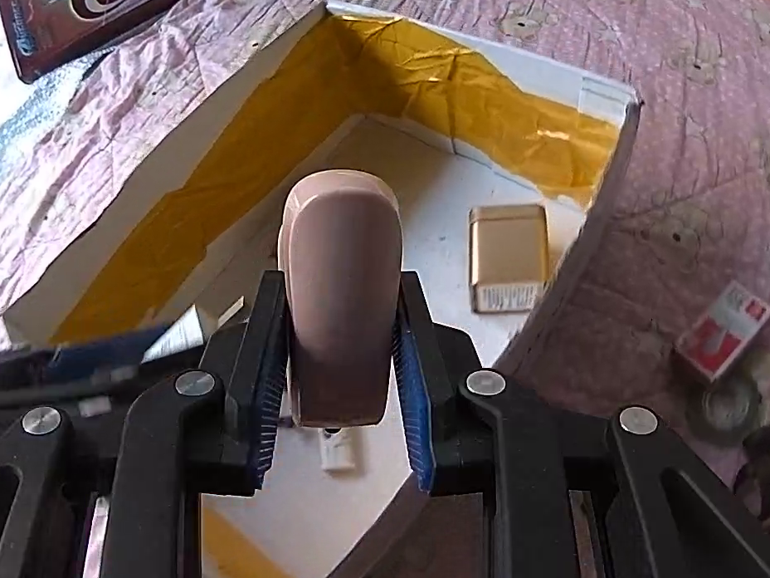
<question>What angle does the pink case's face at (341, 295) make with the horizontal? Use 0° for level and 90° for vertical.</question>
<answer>51 degrees</answer>
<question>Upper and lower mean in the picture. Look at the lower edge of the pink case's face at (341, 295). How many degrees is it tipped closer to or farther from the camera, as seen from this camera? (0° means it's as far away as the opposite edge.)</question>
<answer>farther from the camera by 25 degrees</answer>
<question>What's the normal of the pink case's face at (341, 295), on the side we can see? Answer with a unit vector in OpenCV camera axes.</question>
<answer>(0.08, 0.40, -0.91)</answer>
